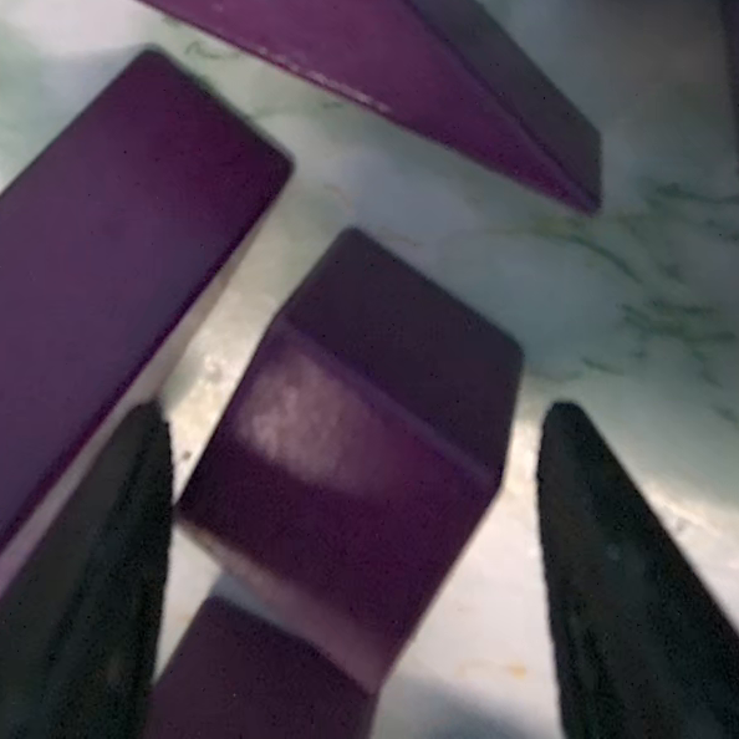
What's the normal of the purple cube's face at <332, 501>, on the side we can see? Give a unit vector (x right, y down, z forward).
x=-0.15, y=0.46, z=-0.87
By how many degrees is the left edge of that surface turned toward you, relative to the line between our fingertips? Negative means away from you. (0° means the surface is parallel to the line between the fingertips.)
-11
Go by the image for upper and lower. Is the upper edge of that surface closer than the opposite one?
yes
